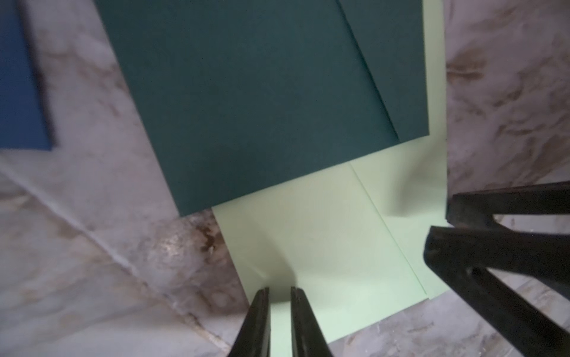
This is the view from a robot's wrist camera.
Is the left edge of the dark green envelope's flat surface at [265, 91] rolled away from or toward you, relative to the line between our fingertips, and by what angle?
11 deg toward me
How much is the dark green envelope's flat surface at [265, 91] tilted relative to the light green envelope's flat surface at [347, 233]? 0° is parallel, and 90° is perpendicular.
1 deg
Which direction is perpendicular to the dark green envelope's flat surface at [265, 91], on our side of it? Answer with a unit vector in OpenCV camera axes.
(0.20, 0.21, -0.96)
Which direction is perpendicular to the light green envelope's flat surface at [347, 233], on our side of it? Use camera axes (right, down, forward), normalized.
(0.19, 0.21, -0.96)
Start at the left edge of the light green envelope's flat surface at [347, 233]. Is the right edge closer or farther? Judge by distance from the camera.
farther
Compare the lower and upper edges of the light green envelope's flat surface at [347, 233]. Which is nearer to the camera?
the upper edge
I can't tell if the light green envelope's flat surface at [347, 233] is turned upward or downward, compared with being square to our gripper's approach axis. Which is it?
upward
